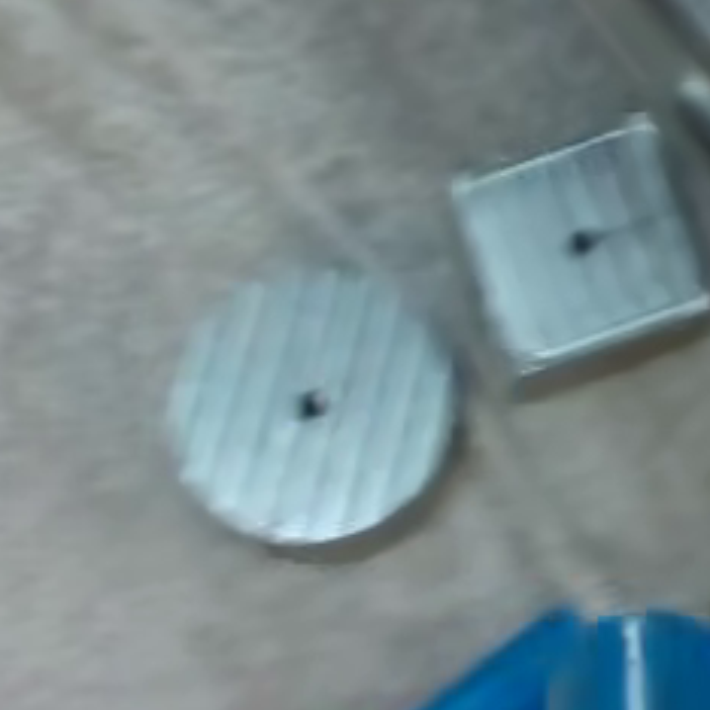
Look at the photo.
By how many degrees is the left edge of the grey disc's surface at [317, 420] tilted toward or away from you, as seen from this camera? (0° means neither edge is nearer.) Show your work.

Normal (right, down, forward): [-0.07, -0.24, -0.97]
Result: 5 deg away

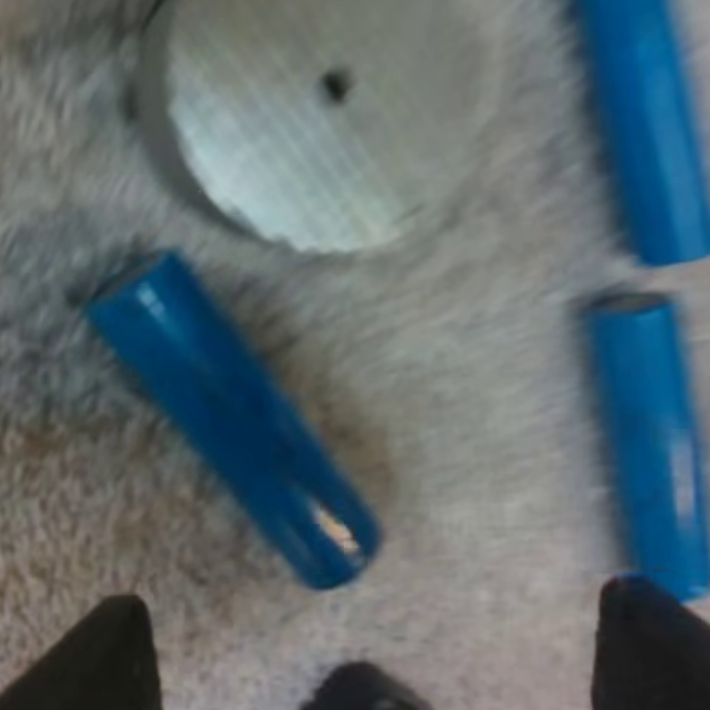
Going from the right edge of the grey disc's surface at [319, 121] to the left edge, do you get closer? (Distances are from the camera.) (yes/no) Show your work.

Normal (right, down, forward): [0.39, 0.11, -0.91]
Result: yes

